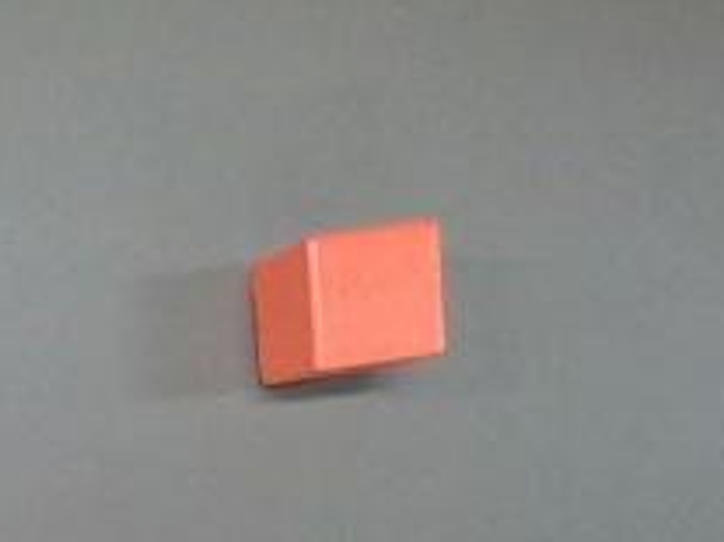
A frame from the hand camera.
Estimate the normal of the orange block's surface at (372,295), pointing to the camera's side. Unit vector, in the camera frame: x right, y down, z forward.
x=0.48, y=-0.16, z=-0.86
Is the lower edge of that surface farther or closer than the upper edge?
closer
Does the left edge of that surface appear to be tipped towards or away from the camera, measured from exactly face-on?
towards
